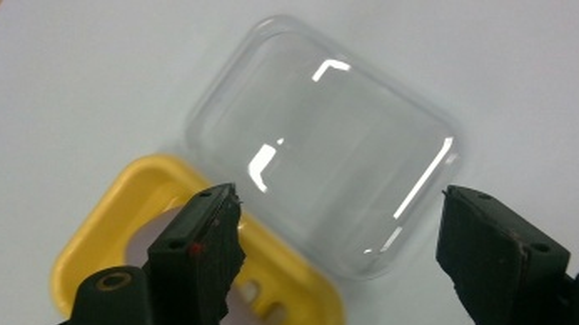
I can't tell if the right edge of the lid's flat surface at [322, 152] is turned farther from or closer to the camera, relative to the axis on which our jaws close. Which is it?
closer

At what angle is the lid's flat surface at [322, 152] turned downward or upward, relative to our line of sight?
up by 13 degrees

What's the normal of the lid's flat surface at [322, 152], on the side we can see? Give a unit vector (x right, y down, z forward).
x=-0.20, y=-0.19, z=-0.96

